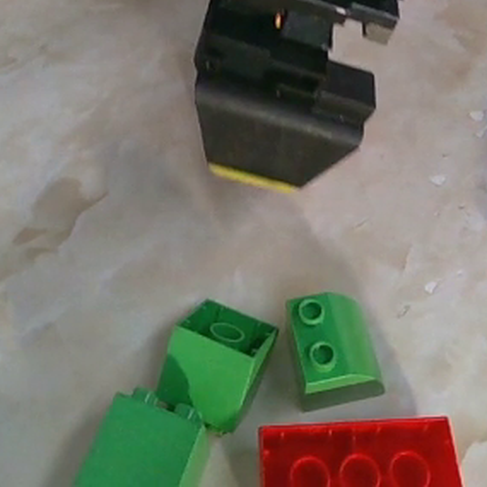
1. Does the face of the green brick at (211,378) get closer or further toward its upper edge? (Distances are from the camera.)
Closer.
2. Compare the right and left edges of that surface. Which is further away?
Left.
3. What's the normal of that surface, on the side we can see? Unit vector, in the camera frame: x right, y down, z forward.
x=-0.32, y=0.19, z=-0.93
